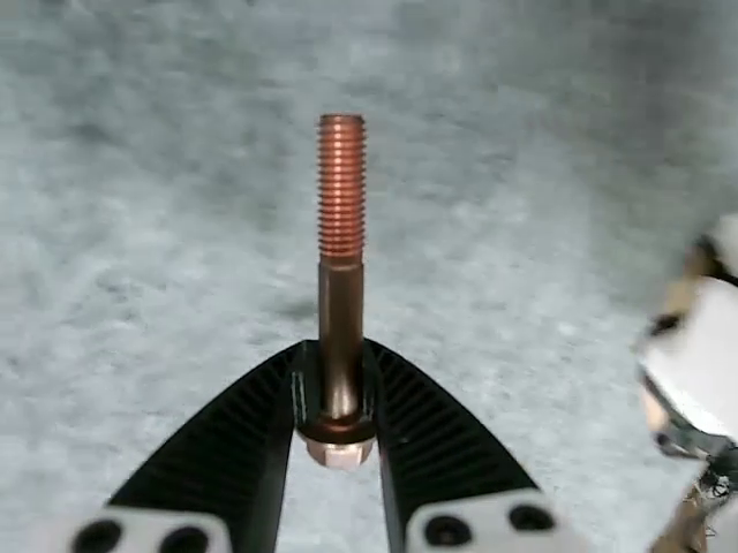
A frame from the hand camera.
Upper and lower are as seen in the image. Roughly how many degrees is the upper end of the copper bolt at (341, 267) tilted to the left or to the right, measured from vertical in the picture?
0 degrees
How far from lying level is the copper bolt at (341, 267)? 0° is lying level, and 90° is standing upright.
11 degrees
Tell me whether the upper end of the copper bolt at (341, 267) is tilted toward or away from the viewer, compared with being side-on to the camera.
toward
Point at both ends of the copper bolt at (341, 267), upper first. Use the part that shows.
(340, 114) and (342, 419)
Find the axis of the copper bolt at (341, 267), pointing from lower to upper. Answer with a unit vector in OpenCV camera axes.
[0.00, -0.97, -0.23]
